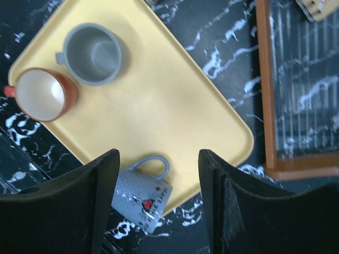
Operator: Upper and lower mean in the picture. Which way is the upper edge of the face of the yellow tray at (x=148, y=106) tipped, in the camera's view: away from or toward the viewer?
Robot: toward the viewer
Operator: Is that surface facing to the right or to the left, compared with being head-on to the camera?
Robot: to the left
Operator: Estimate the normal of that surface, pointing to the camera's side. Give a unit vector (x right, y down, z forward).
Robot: (-0.10, 0.27, -0.96)
